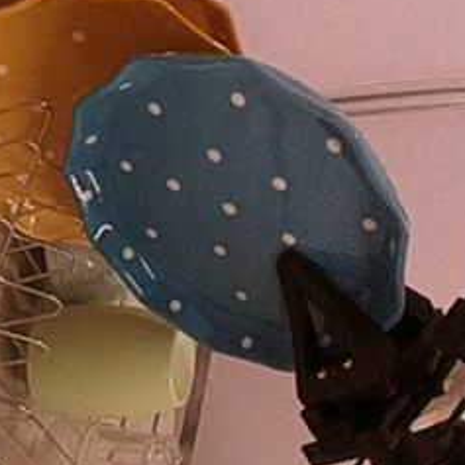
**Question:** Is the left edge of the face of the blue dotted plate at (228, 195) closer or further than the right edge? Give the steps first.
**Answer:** Normal (right, down, forward): [-0.31, 0.54, -0.78]
Result: further

